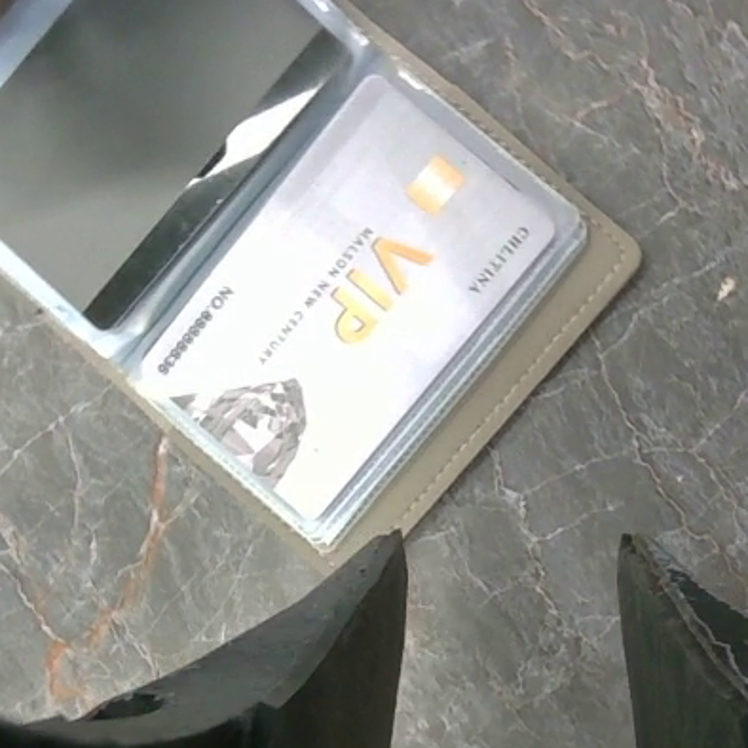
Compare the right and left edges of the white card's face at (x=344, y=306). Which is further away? left
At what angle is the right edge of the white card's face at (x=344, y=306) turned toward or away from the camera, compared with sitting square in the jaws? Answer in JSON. {"direction": "toward", "degrees": 4}
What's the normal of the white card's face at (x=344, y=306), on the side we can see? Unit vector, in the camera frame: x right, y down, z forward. (-0.25, -0.08, -0.97)
